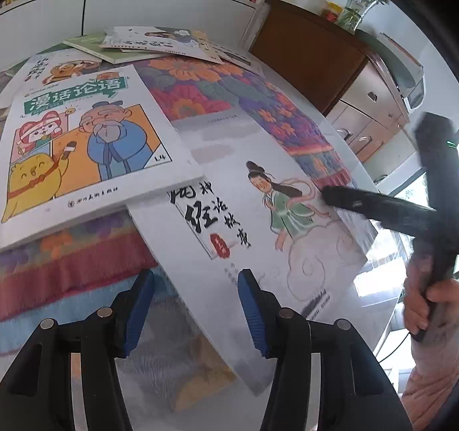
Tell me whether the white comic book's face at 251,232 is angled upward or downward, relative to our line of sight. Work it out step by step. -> Normal (right, down, forward): x=0.40, y=-0.45, z=-0.80
Result: up
